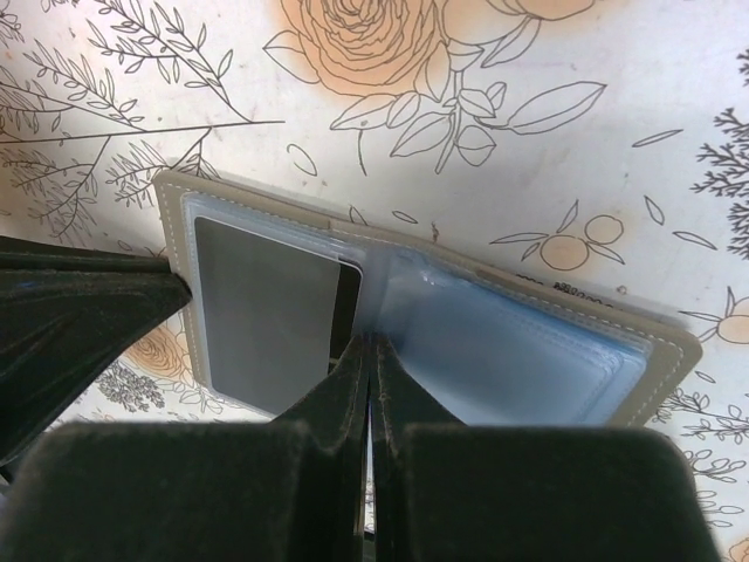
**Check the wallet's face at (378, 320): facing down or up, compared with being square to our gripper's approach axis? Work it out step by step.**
Normal (right, down, forward): [-0.36, 0.49, -0.79]
Fingers: [0.00, -0.75, 0.66]
Result: up

